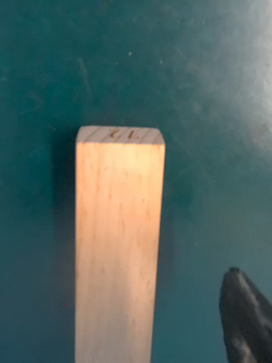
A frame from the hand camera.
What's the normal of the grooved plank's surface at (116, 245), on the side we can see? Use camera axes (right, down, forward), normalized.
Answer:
(0.07, 0.42, -0.91)
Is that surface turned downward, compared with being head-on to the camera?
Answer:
yes
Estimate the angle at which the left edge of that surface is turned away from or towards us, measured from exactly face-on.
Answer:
towards us by 1°
